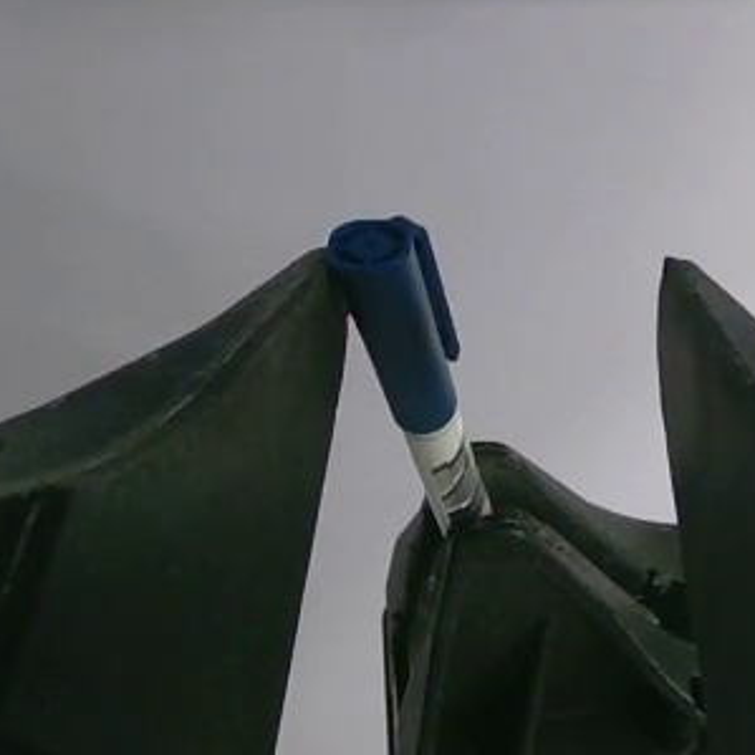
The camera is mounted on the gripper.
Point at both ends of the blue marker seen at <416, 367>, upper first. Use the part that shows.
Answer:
<374, 215> and <461, 526>
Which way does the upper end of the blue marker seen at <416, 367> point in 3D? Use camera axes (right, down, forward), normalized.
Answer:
x=-0.21, y=-0.63, z=-0.75
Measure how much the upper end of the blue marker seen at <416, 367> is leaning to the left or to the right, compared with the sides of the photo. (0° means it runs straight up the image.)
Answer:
16° left
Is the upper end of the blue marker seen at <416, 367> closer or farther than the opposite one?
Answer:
closer
